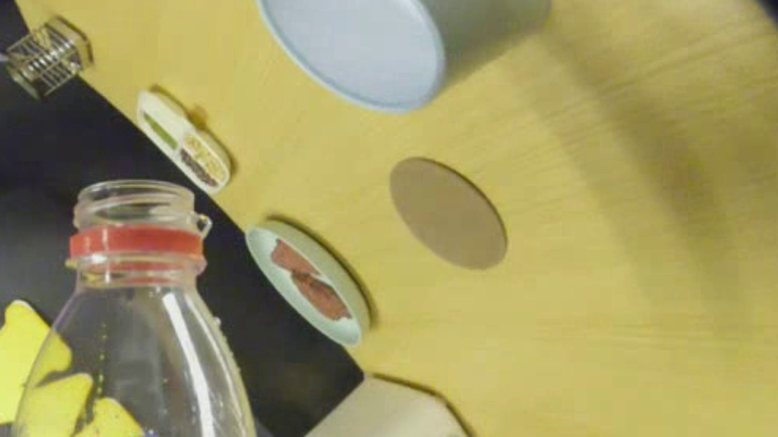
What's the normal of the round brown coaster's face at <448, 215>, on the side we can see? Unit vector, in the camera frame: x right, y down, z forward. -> [-0.65, 0.59, -0.49]
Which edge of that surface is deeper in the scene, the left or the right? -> the left edge
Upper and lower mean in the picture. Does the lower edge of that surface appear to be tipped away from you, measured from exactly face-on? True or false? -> true
